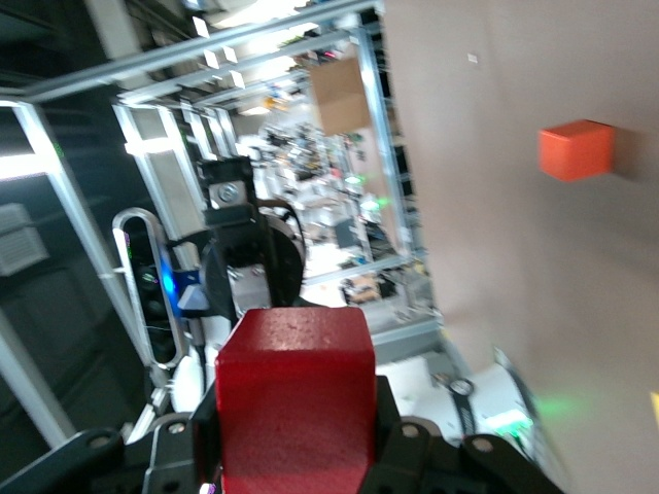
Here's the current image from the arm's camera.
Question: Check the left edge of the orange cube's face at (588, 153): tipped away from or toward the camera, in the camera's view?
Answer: toward

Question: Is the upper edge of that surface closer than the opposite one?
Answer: yes

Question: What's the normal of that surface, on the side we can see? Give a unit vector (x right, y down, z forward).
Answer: [0.08, 0.44, -0.90]

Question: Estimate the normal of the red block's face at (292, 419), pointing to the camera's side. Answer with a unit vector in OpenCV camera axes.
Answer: [-0.04, 0.09, -1.00]

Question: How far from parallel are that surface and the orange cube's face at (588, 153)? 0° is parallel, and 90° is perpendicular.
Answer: 22°

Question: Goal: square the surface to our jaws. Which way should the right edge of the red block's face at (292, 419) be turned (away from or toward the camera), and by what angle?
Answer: turn it away from the camera by 2°

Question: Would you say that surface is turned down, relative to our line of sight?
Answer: yes

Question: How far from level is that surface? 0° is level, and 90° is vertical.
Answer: 89°

